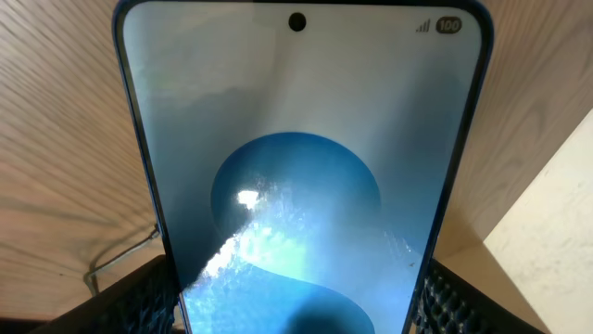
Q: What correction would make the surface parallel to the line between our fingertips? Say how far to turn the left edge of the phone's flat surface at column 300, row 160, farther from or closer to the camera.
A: turn it 3 degrees closer to the camera
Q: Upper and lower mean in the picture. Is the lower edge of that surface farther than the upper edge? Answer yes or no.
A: yes
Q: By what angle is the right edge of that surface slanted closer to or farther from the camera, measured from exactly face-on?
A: 3 degrees closer
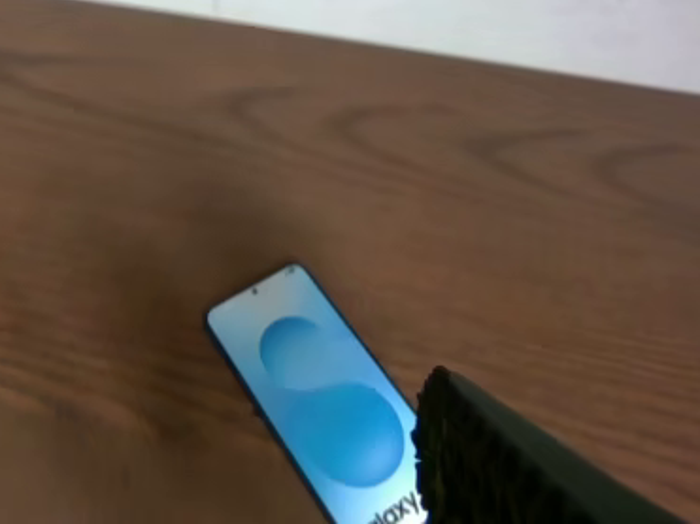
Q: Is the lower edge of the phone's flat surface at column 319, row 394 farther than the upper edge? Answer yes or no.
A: no
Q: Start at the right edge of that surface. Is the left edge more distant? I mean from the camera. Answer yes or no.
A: no
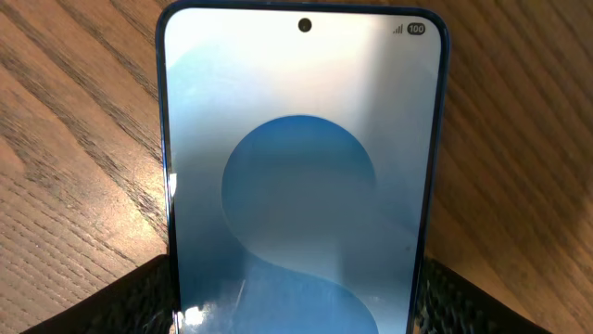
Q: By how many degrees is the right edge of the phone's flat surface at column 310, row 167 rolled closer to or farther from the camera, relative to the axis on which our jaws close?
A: 1 degree farther
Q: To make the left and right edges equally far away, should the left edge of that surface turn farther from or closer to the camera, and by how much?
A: turn it 4 degrees farther from the camera
